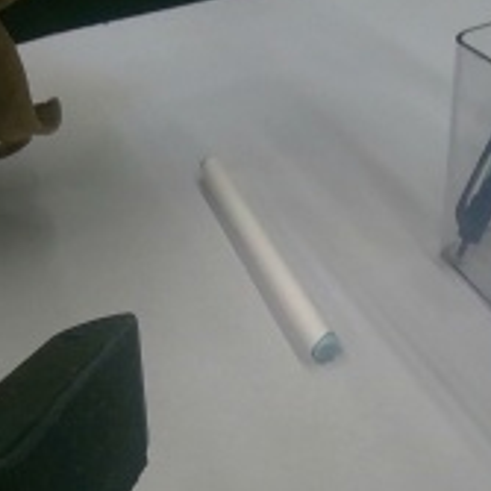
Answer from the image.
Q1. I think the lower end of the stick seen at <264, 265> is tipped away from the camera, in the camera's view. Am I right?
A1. No.

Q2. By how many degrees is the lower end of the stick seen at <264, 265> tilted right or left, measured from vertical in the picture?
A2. 32 deg right.

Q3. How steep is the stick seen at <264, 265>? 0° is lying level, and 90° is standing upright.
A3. 0 deg.

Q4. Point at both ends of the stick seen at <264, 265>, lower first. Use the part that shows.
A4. <326, 364> and <201, 161>

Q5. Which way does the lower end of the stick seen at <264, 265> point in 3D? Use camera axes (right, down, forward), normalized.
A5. (0.34, 0.58, -0.74)

